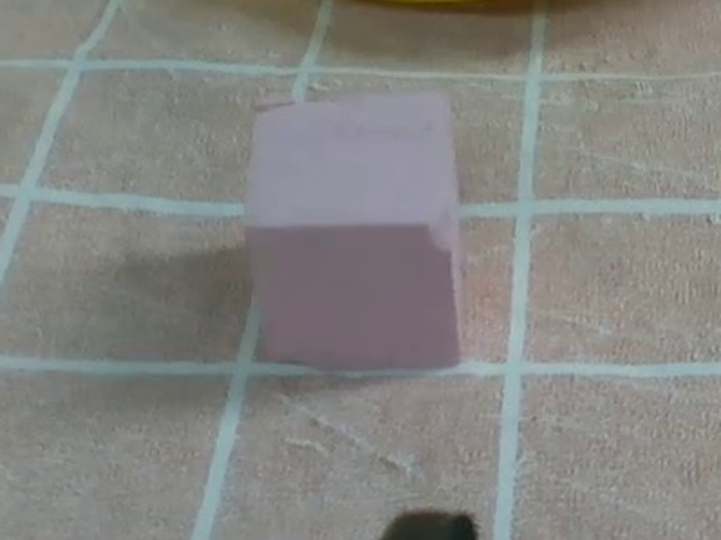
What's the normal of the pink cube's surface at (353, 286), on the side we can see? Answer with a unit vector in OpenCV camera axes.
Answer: (-0.09, 0.70, -0.71)
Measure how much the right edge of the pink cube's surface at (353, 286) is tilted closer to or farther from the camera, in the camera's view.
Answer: 7 degrees closer
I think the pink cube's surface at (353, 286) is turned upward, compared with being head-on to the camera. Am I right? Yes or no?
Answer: no
